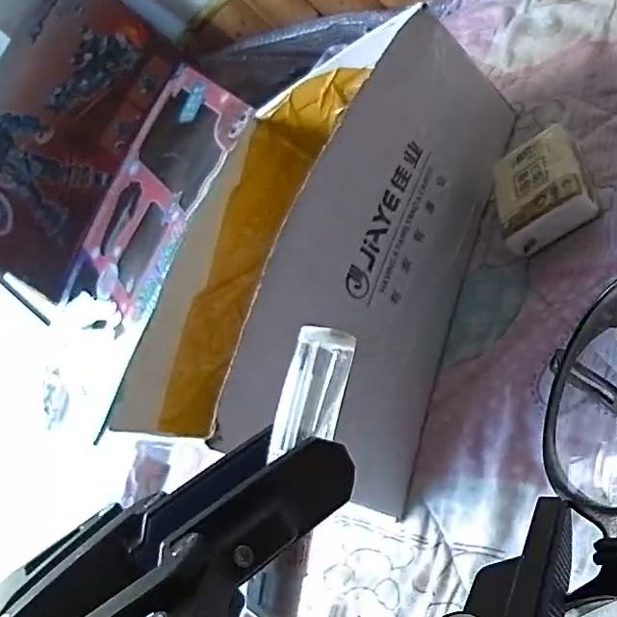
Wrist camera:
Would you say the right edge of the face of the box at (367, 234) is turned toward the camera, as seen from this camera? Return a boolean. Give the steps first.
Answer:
Normal (right, down, forward): x=0.54, y=-0.13, z=-0.83
Result: False
